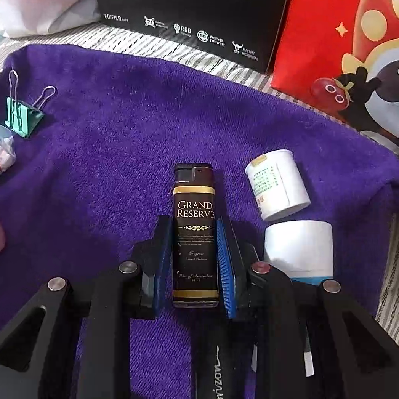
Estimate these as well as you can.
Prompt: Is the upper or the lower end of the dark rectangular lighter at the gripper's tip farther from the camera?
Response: Upper.

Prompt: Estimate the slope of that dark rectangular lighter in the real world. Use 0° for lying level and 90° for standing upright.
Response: 1 degree.

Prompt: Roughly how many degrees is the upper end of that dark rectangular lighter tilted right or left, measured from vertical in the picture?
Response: 1 degree left.

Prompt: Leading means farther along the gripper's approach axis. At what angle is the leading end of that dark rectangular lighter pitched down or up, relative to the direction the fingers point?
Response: 48 degrees up.

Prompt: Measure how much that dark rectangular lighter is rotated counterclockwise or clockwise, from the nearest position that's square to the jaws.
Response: 1 degree counterclockwise.

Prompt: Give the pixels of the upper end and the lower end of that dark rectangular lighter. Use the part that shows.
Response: (193, 163) and (195, 308)

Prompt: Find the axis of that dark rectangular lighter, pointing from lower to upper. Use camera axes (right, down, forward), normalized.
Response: (-0.02, -0.95, 0.31)

